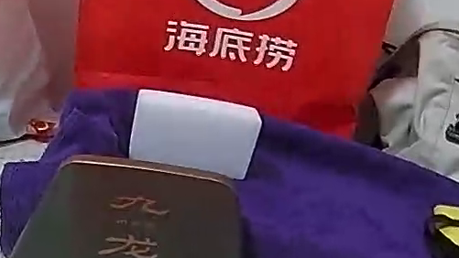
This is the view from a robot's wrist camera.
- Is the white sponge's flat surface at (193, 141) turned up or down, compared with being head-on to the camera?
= down
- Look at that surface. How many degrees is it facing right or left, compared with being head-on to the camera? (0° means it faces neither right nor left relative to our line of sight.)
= 4° right
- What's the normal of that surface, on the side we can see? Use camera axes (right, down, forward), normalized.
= x=0.12, y=0.32, z=-0.94
